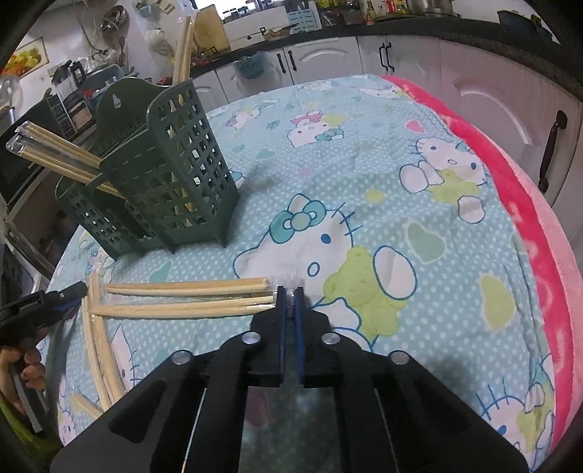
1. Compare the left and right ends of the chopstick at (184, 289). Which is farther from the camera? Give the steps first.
Ends: left (102, 288); right (268, 284)
Axis, right to left (right, down, forward): (-0.97, 0.14, 0.22)
Result: the left end
